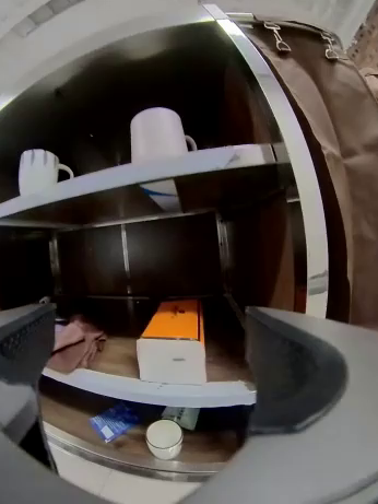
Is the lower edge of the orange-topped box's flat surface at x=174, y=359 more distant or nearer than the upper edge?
more distant
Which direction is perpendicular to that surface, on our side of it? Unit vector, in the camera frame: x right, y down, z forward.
(0.00, 0.22, -0.98)
